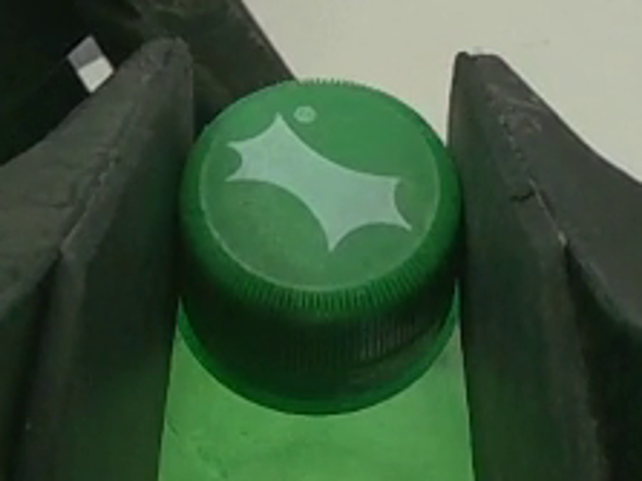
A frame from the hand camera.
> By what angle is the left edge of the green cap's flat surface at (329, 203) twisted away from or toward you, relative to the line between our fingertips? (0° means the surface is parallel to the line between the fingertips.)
Toward me by 2°.
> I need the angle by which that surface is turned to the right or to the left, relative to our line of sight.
To the right by 2°.
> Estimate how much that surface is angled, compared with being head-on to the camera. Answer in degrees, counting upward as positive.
33
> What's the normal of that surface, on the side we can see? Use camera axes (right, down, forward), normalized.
[0.03, -0.52, -0.85]
